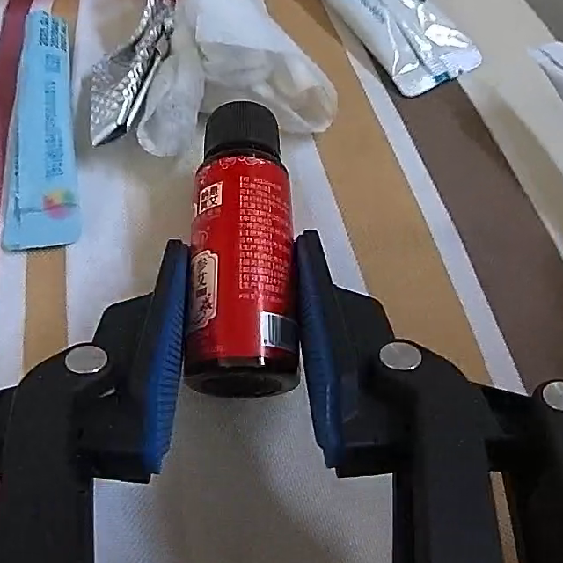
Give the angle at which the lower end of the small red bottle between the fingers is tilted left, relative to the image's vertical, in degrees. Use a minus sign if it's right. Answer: 2
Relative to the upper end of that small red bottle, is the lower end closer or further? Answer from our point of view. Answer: Closer
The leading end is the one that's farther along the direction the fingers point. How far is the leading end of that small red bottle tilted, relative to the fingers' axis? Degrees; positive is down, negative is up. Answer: -33
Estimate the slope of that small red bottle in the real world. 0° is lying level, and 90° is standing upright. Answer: 2 deg
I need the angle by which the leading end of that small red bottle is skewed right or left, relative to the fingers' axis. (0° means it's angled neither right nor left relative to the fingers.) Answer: Right by 2 deg
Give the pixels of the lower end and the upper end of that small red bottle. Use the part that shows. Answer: (238, 396) and (247, 101)
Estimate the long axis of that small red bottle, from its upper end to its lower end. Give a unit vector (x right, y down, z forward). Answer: (0.01, 0.90, -0.43)
